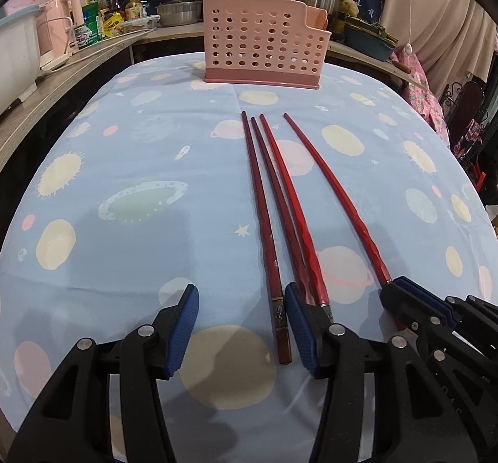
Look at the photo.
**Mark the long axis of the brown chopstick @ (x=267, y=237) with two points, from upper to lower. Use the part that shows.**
(x=243, y=111) and (x=284, y=364)

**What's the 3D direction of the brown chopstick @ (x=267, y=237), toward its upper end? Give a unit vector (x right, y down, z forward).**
(-0.11, -0.87, 0.47)

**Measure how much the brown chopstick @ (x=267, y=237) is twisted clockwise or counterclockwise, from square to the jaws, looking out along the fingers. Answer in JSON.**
{"direction": "CCW", "degrees": 7}

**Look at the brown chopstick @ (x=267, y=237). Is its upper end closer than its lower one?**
no

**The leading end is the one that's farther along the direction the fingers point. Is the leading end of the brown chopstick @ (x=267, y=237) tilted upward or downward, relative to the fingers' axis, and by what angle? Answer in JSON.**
{"direction": "up", "degrees": 46}

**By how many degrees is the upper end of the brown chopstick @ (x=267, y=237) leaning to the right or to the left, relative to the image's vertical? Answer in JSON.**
{"direction": "left", "degrees": 9}

